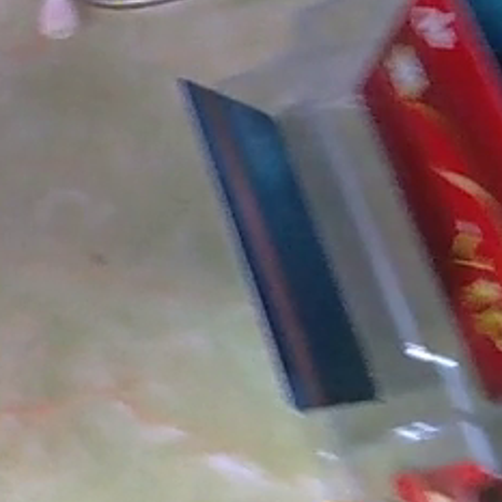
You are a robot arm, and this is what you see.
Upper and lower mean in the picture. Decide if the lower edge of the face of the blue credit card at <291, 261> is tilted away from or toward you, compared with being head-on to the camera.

toward

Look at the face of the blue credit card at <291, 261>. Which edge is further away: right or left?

right

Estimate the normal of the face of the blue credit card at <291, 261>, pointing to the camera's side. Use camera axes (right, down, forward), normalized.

(0.83, -0.38, -0.40)

